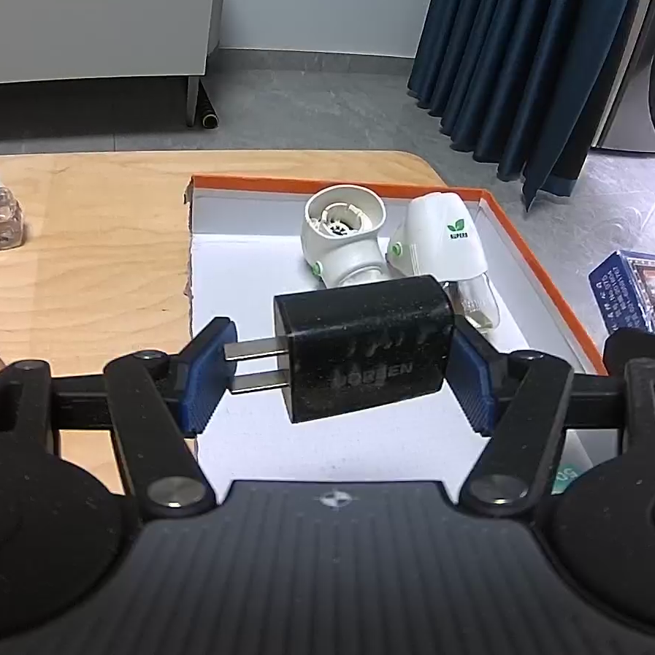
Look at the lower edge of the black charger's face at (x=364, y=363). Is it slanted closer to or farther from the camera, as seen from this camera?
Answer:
Farther.
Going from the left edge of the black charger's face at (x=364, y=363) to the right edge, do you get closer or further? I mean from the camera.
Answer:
Further.
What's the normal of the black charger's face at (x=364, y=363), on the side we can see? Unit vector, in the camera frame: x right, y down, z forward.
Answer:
(0.22, 0.53, -0.82)
